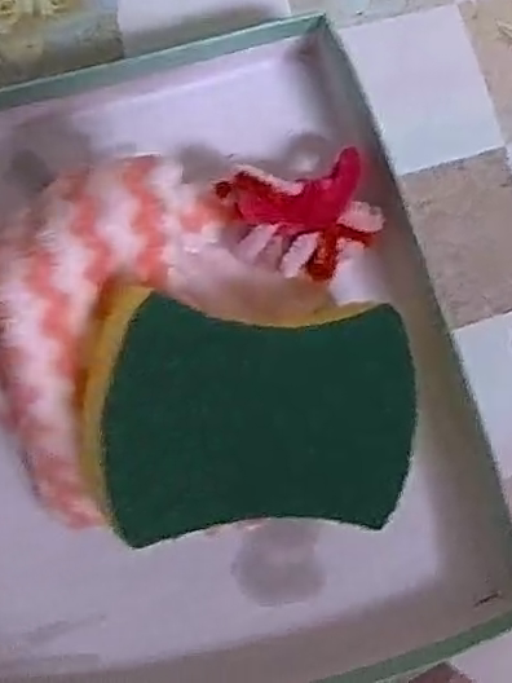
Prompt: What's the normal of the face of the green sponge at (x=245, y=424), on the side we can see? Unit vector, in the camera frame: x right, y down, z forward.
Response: (0.43, 0.07, -0.90)

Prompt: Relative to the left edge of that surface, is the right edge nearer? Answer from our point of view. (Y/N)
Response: N

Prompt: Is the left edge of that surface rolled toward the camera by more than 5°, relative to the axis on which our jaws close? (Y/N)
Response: Y

